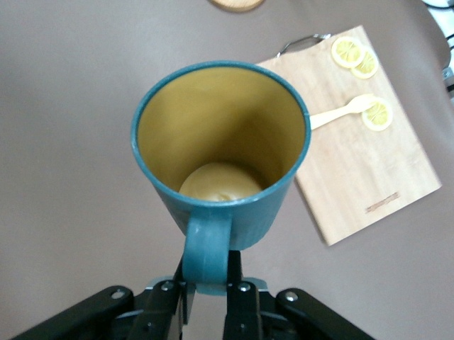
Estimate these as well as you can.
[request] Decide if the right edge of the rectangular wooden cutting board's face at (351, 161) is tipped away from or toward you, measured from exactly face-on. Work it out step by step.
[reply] Normal (right, down, forward): (0.12, -0.12, -0.99)
Result: away from me
